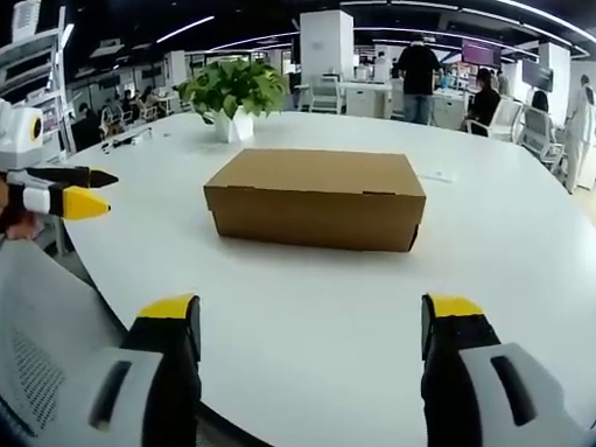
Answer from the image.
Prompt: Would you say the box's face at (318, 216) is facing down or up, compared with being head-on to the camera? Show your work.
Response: Normal (right, down, forward): x=-0.21, y=0.60, z=-0.77
Result: Down

